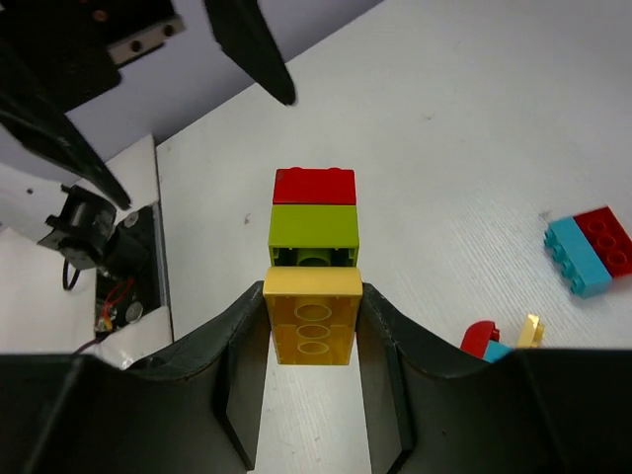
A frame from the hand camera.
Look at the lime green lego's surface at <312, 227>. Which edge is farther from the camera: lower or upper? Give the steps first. Normal (right, down, forward): [0.01, -0.57, -0.82]
Result: the upper edge
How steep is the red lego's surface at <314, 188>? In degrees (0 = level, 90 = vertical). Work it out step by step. Normal (right, down, forward): [0.01, -0.60, -0.80]
Up: [-0.40, -0.46, -0.79]
Result: 25 deg
